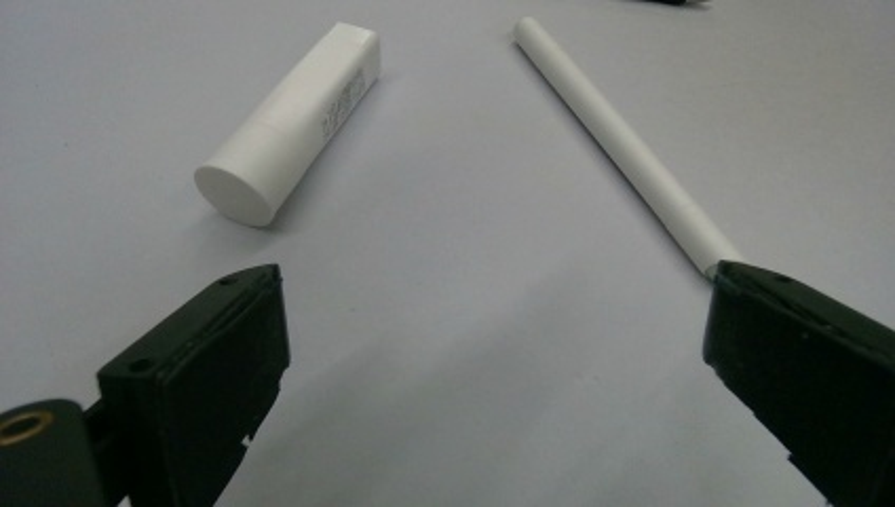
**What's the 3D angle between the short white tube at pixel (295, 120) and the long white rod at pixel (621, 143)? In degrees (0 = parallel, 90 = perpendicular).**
41 degrees

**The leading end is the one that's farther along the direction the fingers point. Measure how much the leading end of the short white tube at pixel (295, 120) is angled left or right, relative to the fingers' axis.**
right by 21 degrees

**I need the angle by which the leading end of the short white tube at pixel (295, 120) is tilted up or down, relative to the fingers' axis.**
up by 35 degrees

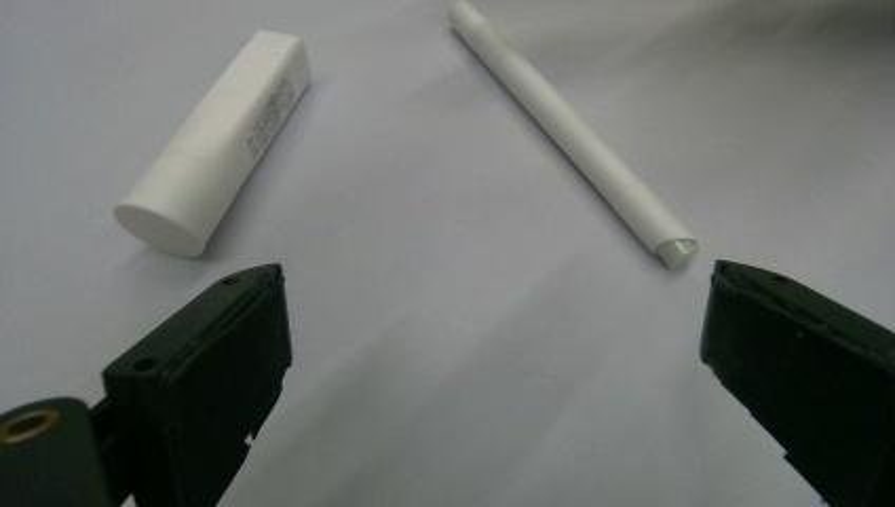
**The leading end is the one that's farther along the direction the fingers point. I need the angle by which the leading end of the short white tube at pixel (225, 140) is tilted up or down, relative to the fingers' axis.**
up by 40 degrees

